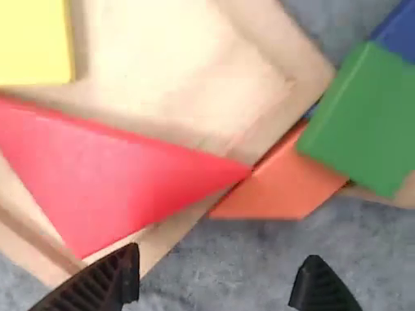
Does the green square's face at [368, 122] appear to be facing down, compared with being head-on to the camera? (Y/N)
Y

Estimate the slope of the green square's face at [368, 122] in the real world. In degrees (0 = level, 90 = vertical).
1°

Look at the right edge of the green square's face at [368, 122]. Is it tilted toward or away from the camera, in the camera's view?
away from the camera

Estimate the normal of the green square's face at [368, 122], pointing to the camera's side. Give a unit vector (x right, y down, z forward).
[0.12, 0.19, -0.97]

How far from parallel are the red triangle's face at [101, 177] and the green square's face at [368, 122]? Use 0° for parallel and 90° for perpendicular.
5°

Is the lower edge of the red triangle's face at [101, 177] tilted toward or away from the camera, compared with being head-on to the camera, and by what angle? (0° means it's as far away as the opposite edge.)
away from the camera by 18°

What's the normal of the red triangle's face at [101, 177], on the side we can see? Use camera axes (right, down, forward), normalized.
[0.05, 0.24, -0.97]

